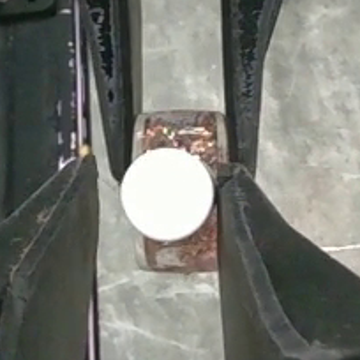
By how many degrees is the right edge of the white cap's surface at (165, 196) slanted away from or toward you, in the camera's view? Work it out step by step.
Normal (right, down, forward): x=-0.10, y=-0.10, z=-0.99
Result: 7° toward

